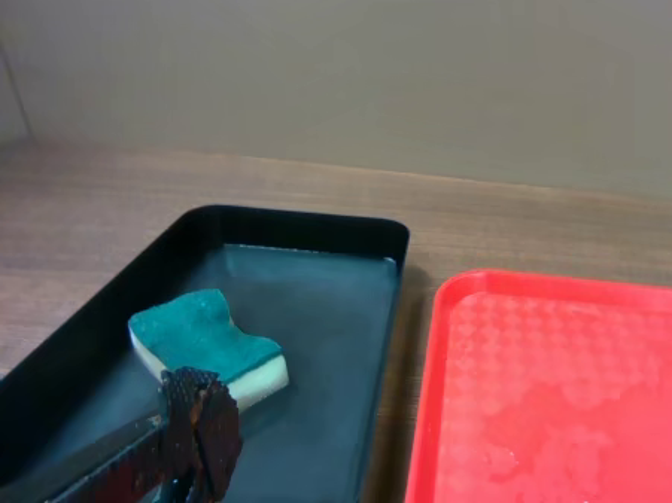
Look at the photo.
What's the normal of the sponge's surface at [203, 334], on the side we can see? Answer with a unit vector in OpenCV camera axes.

x=-0.07, y=-0.84, z=-0.54

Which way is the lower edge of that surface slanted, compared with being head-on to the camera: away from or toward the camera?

toward

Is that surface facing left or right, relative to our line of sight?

left

